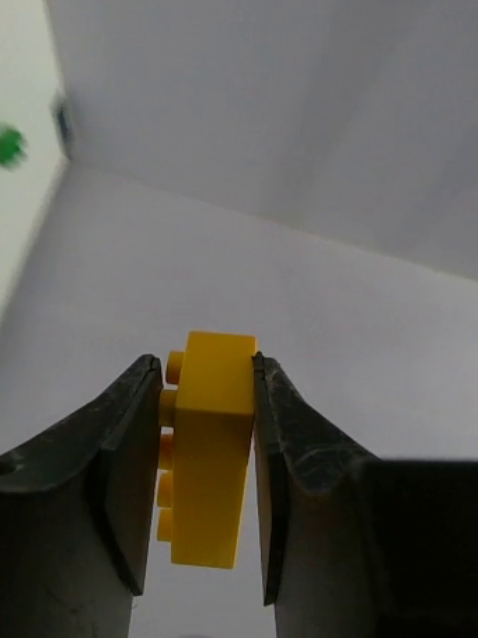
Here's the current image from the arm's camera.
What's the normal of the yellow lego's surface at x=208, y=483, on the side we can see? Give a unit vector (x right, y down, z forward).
[-0.02, 0.50, -0.87]
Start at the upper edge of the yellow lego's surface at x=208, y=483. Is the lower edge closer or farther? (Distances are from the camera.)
farther
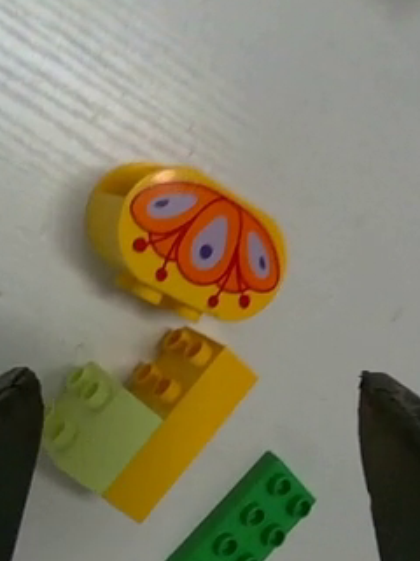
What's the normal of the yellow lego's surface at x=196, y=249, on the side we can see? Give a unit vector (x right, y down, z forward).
[0.46, 0.18, -0.87]
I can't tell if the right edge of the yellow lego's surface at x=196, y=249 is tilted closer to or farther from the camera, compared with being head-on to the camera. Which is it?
farther
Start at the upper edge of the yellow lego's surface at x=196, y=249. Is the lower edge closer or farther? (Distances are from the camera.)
farther
